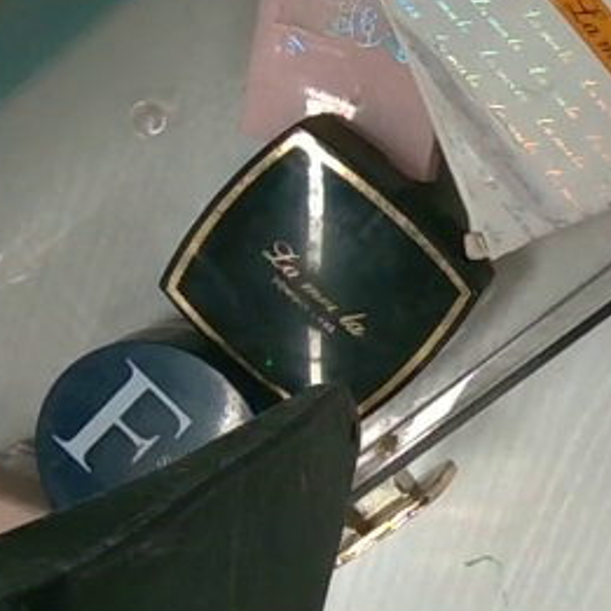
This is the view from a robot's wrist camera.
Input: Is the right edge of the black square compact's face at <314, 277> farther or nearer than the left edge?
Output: Nearer.
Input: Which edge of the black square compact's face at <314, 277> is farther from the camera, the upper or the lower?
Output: Lower.
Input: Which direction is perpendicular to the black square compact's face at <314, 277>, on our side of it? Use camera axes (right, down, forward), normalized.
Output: [-0.37, 0.32, -0.87]
